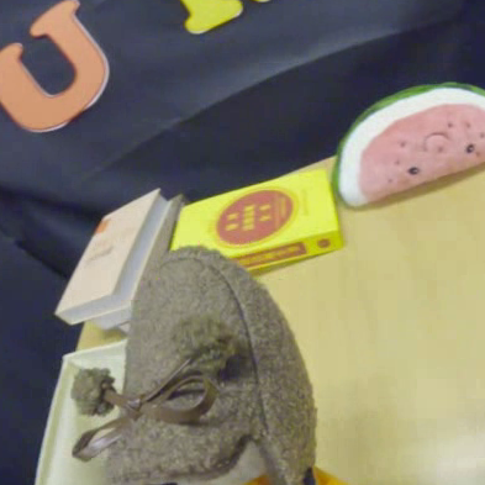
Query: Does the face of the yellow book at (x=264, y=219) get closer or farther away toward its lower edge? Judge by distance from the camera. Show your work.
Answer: Normal (right, down, forward): (-0.37, -0.67, -0.64)
Result: closer
